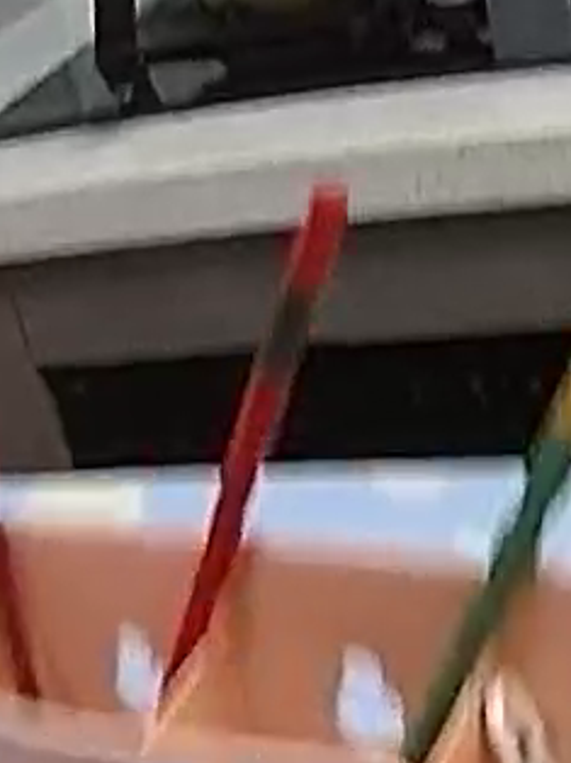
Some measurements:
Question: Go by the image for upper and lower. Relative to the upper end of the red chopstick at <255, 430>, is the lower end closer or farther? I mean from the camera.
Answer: Farther.

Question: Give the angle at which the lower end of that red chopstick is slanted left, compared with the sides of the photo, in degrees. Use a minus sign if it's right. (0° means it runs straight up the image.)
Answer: 18

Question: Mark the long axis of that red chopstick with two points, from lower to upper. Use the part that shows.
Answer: <179, 679> and <336, 181>

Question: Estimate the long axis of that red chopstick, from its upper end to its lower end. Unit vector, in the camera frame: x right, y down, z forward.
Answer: x=-0.29, y=0.89, z=0.35

